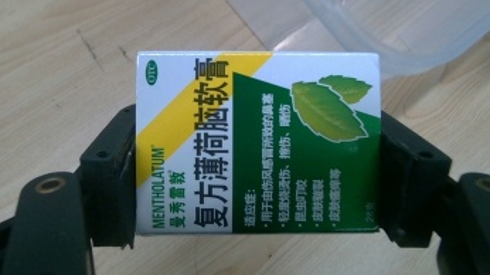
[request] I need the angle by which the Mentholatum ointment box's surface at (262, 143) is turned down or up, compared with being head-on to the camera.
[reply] 7 degrees down
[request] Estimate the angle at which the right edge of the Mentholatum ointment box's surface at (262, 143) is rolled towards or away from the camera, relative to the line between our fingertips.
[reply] 0 degrees
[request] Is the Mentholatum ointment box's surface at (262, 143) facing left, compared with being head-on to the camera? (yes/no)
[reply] no
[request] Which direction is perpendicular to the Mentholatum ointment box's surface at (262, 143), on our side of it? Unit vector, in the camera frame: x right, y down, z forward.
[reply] x=0.09, y=0.09, z=-0.99
